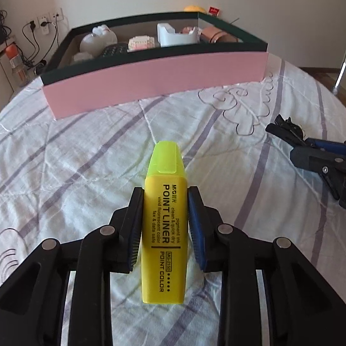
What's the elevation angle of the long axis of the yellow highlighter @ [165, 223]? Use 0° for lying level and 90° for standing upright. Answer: 12 degrees
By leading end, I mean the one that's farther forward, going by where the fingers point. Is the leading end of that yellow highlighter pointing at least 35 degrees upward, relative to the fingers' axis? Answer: yes
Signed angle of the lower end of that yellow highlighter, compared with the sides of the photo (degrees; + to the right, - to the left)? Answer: -1
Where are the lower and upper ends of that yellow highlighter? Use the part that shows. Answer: [163, 304] and [166, 140]
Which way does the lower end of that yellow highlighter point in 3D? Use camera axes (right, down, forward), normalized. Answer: [0.00, 0.93, -0.37]
